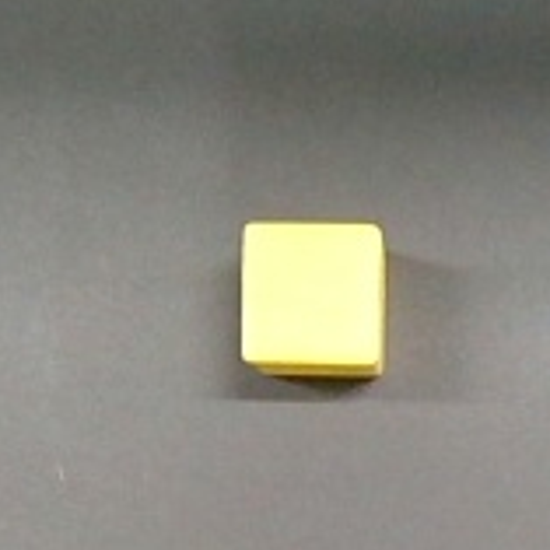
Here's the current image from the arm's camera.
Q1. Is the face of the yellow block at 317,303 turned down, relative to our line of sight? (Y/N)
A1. N

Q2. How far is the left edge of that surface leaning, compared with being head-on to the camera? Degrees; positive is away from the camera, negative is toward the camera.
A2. 0

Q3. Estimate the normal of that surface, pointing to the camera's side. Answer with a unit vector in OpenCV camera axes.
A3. x=-0.02, y=-0.18, z=-0.98

